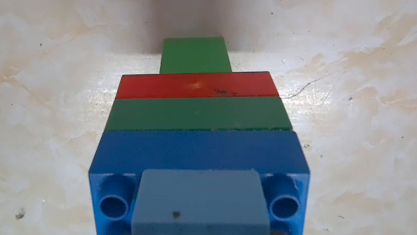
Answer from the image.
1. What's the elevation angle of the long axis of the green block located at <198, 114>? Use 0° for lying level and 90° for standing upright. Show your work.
Ends: right <291, 113>; left <105, 116>
Axis, left to right (right, down, forward): [1.00, -0.01, 0.01]
Up: [0.08, 0.52, -0.85]
Result: 3°.
